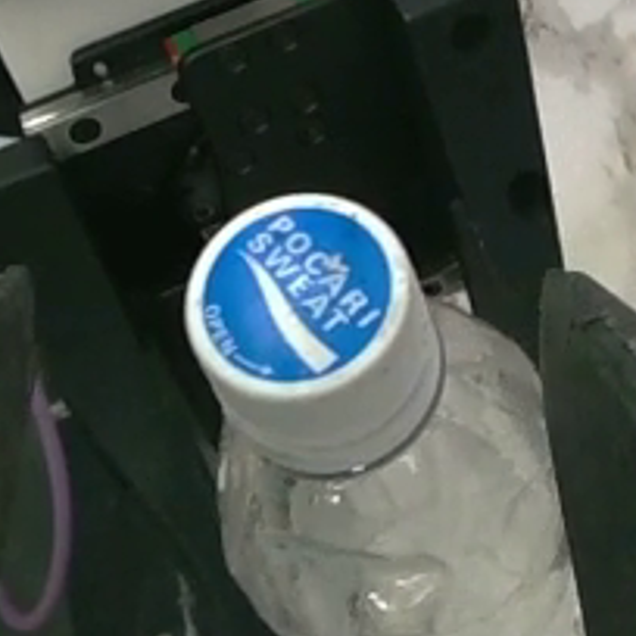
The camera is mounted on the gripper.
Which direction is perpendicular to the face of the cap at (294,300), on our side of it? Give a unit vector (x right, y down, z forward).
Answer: (-0.21, -0.28, -0.94)
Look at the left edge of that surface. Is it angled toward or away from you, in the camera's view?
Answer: Away
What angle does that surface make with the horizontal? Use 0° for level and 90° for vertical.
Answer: 17 deg
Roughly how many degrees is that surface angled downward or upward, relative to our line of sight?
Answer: Up by 18 deg
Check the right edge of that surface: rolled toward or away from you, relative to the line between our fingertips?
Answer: Toward
